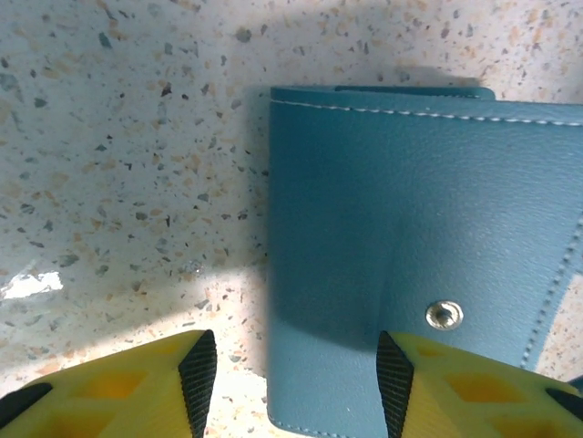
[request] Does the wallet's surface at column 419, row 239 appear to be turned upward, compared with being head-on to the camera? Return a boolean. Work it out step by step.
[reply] Normal (right, down, forward): (-0.16, 0.35, -0.92)
Result: false
